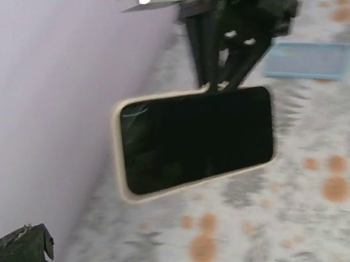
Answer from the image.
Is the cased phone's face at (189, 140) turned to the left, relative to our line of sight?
no
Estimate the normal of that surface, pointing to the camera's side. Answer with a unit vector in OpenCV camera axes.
[0.48, 0.05, -0.88]
